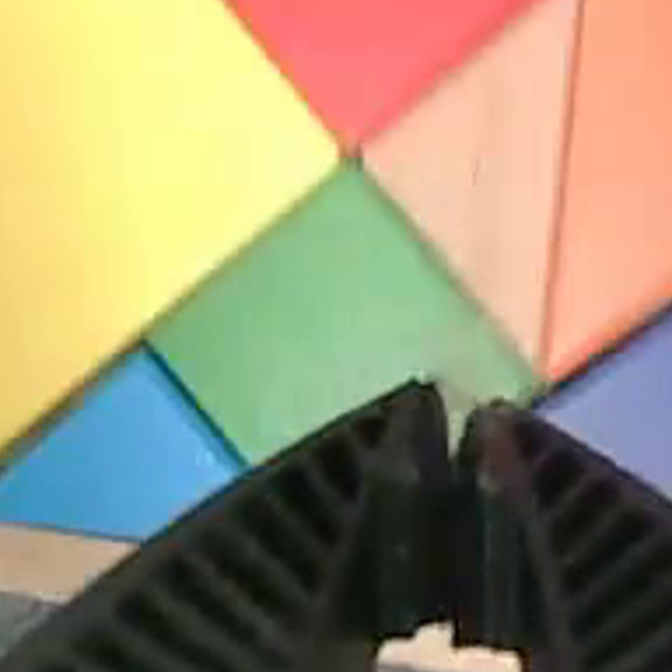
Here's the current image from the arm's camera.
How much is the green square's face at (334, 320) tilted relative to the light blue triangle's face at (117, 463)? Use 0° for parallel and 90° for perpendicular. 2°
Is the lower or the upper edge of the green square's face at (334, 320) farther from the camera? Lower
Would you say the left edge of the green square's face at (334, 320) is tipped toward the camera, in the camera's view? No
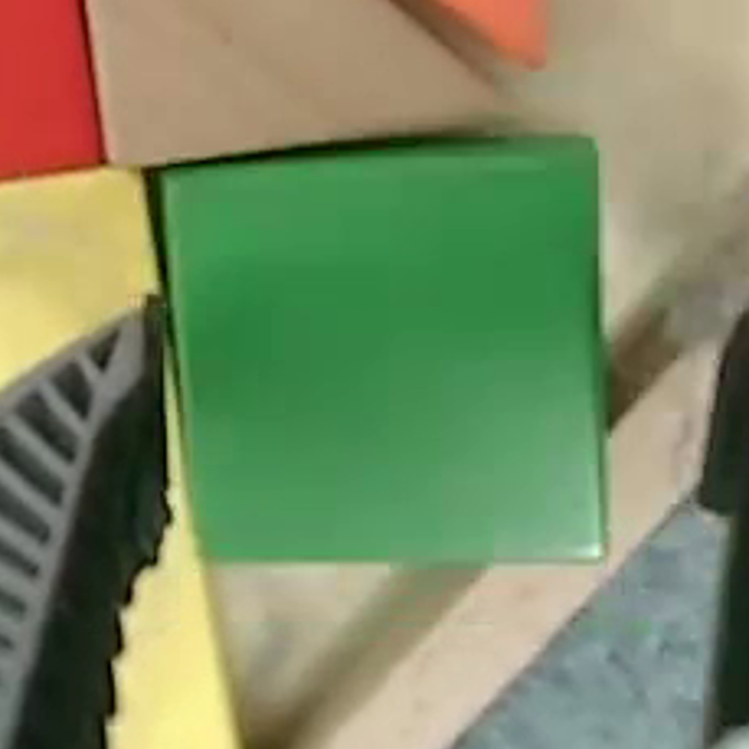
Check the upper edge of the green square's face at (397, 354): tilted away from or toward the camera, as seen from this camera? Toward
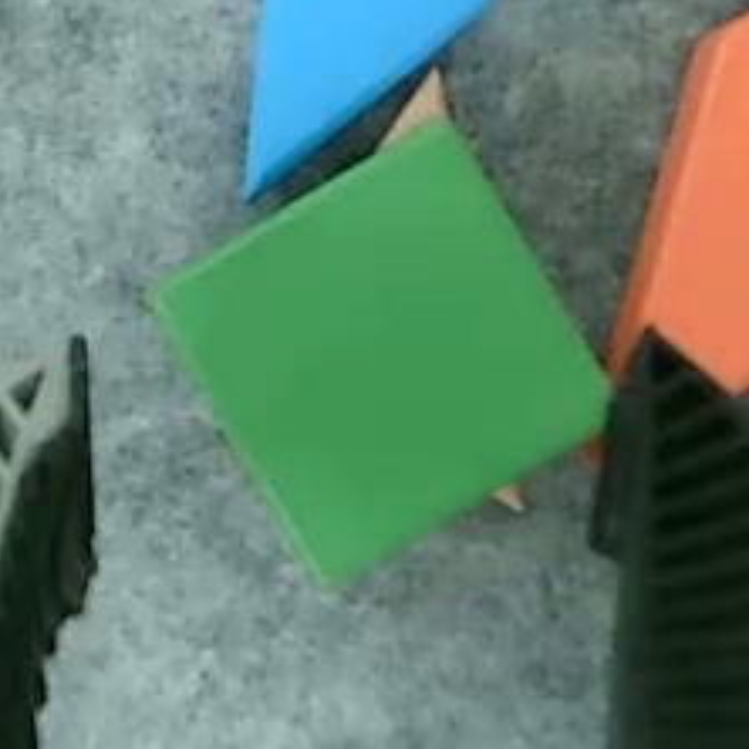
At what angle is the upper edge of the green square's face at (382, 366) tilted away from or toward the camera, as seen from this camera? Toward by 7°
